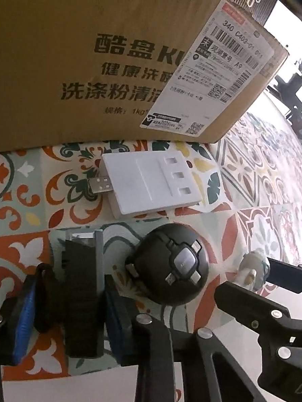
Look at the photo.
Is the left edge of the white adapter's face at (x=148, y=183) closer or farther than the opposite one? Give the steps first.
Normal (right, down, forward): x=0.44, y=-0.40, z=-0.81
Result: Closer.

